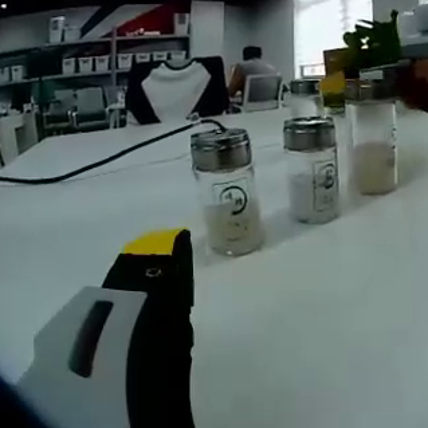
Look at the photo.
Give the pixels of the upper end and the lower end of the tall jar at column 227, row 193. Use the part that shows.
column 219, row 130 and column 239, row 255
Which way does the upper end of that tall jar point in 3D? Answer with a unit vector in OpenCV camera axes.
x=-0.15, y=-0.92, z=-0.35
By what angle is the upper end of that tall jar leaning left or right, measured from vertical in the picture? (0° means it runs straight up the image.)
Left by 9°
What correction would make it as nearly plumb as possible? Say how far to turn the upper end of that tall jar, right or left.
0°
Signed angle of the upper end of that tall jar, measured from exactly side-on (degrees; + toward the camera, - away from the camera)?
18
